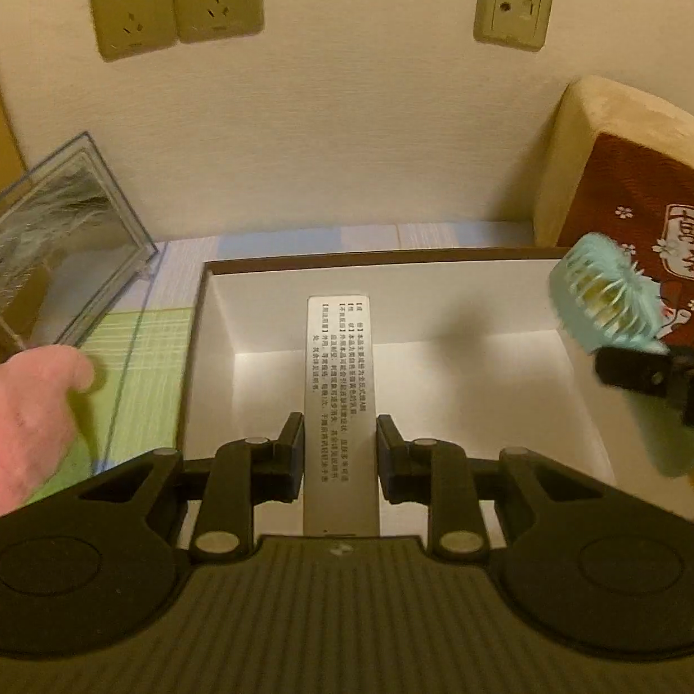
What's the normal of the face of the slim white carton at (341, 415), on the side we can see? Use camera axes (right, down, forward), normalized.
[0.02, -0.45, -0.89]

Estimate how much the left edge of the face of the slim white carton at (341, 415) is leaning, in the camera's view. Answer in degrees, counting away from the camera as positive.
0

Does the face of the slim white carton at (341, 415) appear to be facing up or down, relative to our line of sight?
Up

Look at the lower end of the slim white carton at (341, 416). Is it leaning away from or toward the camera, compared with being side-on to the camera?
Toward

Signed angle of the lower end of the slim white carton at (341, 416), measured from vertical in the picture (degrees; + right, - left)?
0

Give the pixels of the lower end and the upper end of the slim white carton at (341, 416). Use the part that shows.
(340, 536) and (342, 294)

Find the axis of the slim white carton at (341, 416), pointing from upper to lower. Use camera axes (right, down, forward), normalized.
[0.00, 0.89, -0.45]

